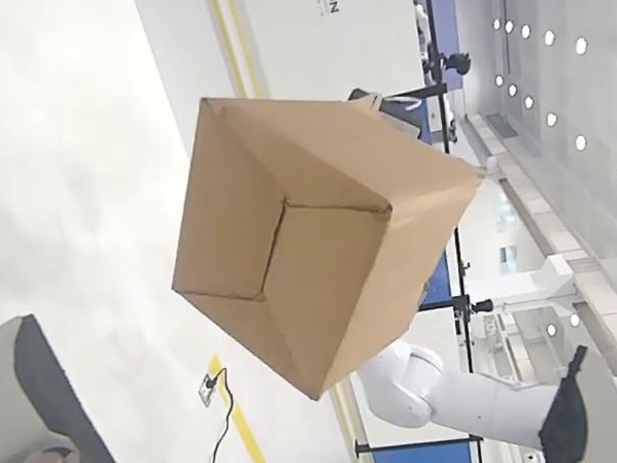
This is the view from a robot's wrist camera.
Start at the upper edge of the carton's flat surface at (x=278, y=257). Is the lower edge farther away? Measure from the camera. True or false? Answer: true
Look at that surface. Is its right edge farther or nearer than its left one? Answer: nearer
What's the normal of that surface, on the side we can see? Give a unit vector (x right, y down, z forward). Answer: (-0.62, 0.16, -0.77)
